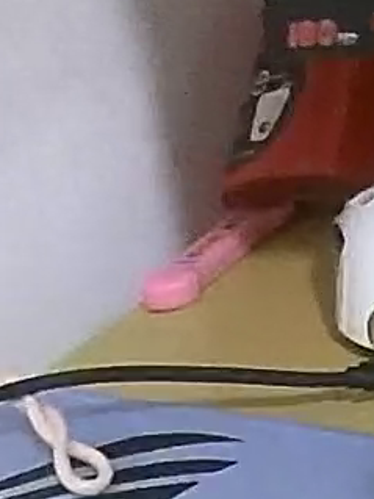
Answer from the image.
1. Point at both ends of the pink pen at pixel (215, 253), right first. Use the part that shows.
(290, 202) and (143, 307)
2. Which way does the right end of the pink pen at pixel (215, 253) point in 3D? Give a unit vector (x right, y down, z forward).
x=0.55, y=-0.37, z=0.75
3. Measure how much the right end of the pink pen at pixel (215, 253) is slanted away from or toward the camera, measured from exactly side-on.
Away from the camera by 50 degrees.
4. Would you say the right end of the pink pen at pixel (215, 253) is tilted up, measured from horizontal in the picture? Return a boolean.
True
